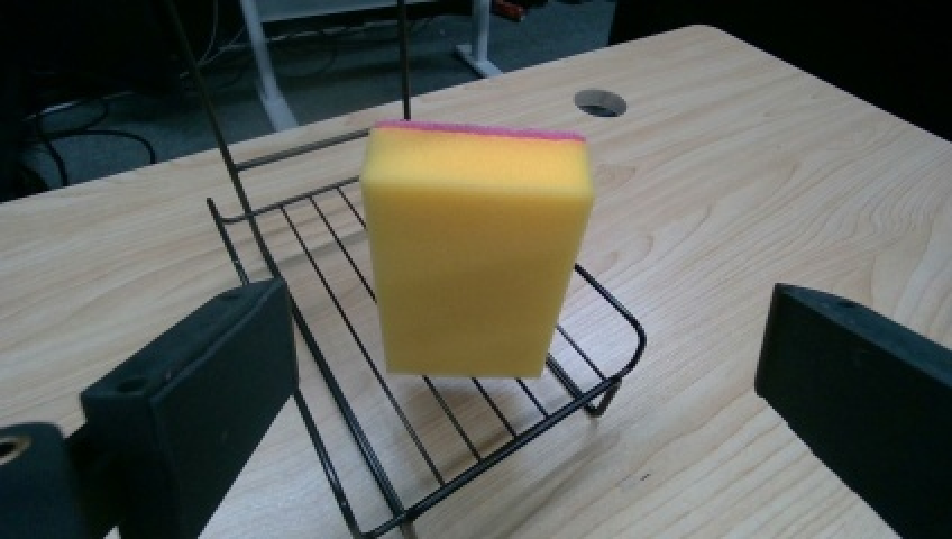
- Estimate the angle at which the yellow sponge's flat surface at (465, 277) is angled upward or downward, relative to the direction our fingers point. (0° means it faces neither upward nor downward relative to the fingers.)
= 29 degrees down
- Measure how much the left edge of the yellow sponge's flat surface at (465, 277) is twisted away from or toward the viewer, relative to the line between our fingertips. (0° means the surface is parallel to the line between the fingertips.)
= 3 degrees away
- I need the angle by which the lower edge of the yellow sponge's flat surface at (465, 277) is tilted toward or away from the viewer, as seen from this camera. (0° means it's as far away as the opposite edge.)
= 47 degrees away
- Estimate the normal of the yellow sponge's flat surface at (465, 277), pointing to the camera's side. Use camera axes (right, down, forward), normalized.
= (-0.05, 0.72, -0.69)
